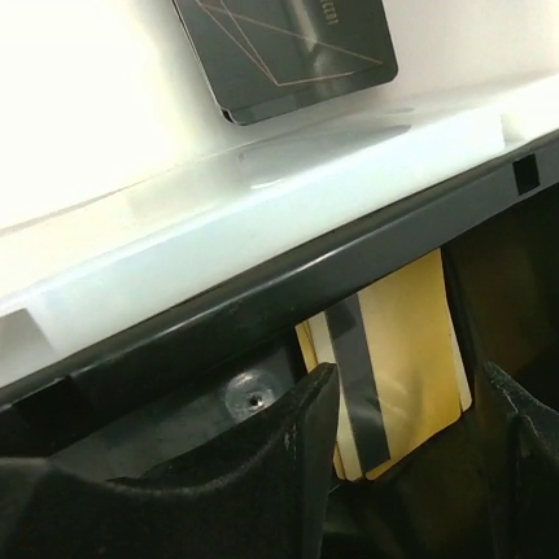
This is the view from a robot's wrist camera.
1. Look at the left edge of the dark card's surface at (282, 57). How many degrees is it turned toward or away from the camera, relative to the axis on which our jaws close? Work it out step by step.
Normal (right, down, forward): [0.30, 0.20, -0.93]
Line between the fingertips: [0.97, -0.01, -0.25]
Result: 32° toward the camera
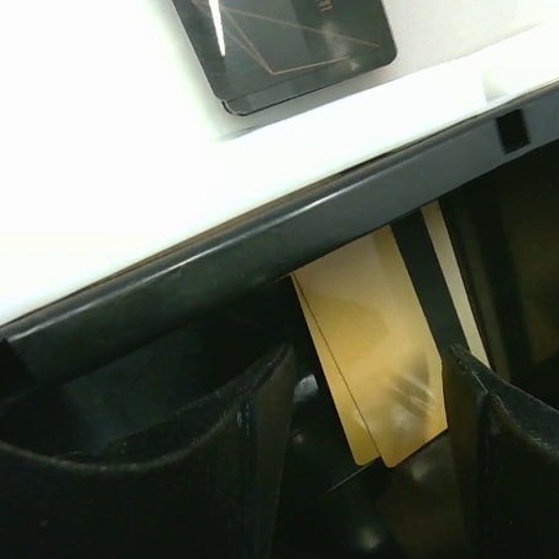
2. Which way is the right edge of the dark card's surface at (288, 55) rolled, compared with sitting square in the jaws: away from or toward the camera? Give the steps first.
Normal (right, down, forward): [0.24, 0.12, -0.96]
Line between the fingertips: [0.98, -0.01, -0.19]
Result: away from the camera
